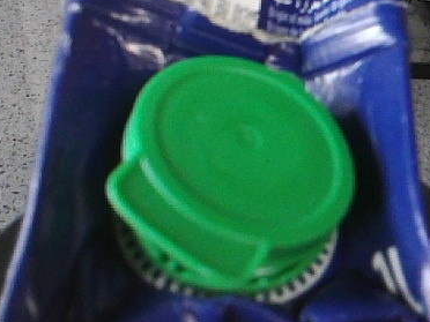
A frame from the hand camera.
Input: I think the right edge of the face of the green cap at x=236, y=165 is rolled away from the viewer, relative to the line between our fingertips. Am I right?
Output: yes
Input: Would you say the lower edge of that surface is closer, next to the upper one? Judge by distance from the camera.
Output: yes
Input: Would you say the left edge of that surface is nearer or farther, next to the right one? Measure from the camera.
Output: nearer
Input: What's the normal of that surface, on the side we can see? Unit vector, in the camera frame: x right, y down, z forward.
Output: (0.17, -0.49, -0.85)
